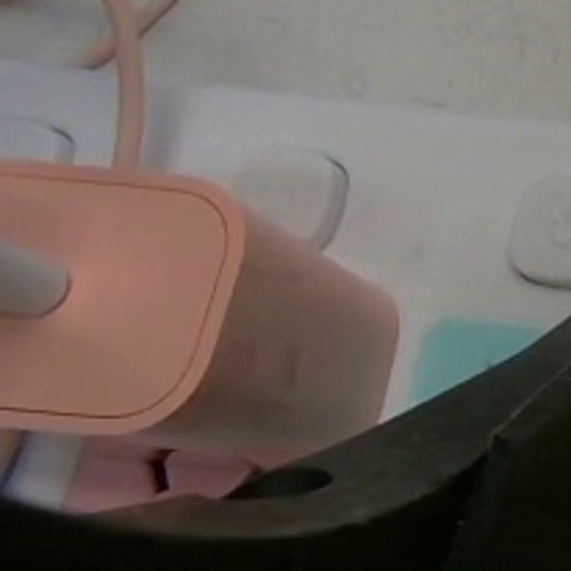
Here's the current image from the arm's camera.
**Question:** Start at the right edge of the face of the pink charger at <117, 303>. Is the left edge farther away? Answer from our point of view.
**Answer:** yes

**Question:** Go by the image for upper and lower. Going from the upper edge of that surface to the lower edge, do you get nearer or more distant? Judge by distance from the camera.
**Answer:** nearer

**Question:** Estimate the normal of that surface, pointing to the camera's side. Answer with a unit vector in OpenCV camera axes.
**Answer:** x=-0.41, y=-0.27, z=-0.87

